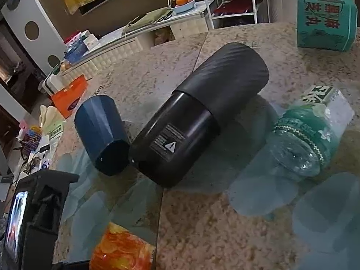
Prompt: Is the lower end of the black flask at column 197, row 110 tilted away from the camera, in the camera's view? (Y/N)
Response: N

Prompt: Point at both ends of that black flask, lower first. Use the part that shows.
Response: column 146, row 176 and column 256, row 53

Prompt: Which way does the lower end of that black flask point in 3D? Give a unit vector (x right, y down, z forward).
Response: x=-0.62, y=0.77, z=-0.18

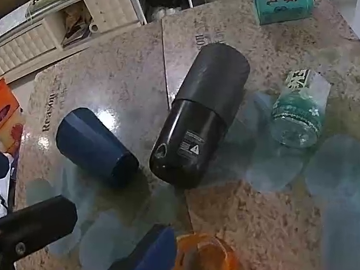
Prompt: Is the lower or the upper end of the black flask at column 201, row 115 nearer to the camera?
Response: lower

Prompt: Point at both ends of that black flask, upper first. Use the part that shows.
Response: column 233, row 48 and column 172, row 184

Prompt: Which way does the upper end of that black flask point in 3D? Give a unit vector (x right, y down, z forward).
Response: x=0.39, y=-0.86, z=0.31

